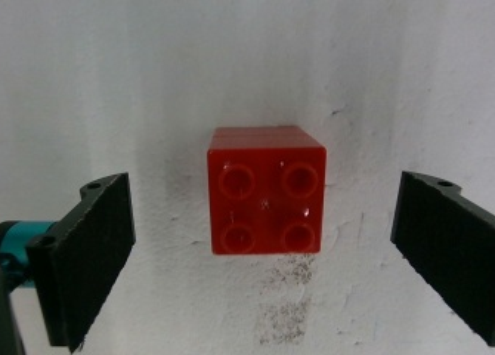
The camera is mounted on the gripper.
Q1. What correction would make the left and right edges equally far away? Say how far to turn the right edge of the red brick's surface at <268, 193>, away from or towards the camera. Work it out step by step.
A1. Normal (right, down, forward): [0.02, 0.13, -0.99]
Result: Turn it towards the camera by 5°.

